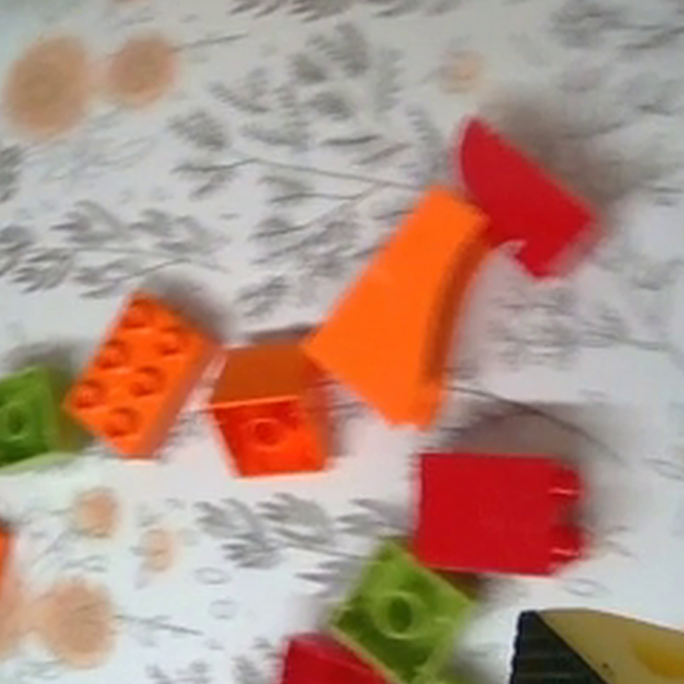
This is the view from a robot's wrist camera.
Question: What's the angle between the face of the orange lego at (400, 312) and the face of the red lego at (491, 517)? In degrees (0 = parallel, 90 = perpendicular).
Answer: 2 deg.

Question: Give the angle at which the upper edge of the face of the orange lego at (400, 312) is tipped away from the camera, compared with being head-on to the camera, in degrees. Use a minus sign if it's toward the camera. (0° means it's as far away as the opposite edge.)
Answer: 7

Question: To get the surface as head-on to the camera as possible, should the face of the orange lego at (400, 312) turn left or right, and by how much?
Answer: Turn it right by 16 deg.

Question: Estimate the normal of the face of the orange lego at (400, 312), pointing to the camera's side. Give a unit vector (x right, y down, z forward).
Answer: (-0.32, -0.09, -0.94)

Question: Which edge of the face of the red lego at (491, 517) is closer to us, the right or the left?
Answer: Right.

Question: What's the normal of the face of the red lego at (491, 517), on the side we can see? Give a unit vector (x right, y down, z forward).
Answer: (-0.31, -0.11, -0.94)

